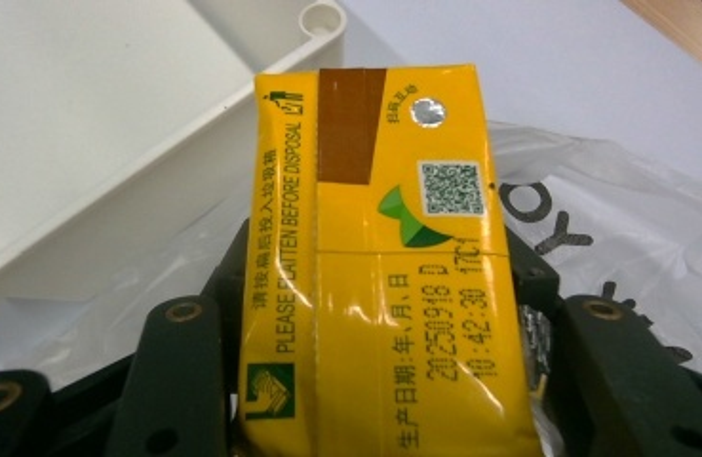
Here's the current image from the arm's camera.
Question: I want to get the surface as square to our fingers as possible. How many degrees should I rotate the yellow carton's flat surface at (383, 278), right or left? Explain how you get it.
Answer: Normal (right, down, forward): x=-0.06, y=-0.35, z=-0.93
Fingers: x=-0.02, y=-0.31, z=0.95
Result: turn it 6 degrees right

